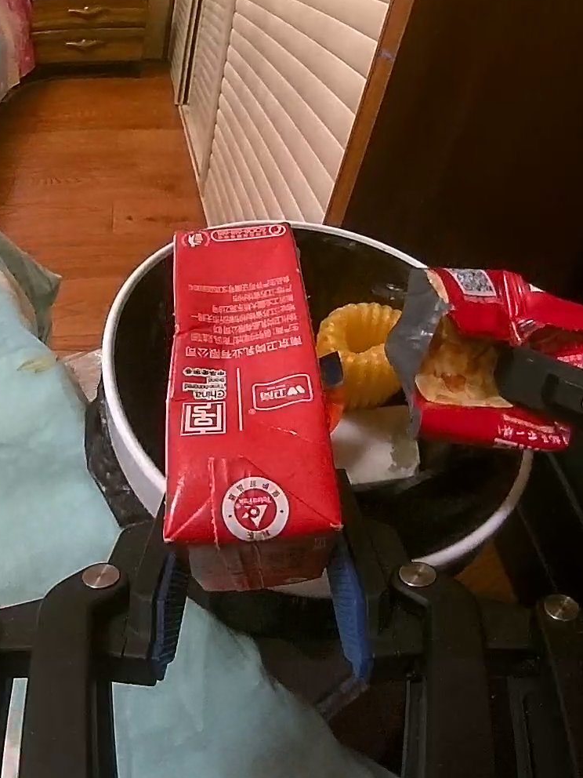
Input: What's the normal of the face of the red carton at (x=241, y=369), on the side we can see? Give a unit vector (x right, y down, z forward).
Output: (0.05, -0.48, -0.88)
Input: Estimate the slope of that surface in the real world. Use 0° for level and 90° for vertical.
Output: 13°.
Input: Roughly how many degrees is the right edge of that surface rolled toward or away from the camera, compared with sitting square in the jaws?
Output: Toward the camera by 1°.
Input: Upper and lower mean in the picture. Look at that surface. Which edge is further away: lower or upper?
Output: The upper edge.
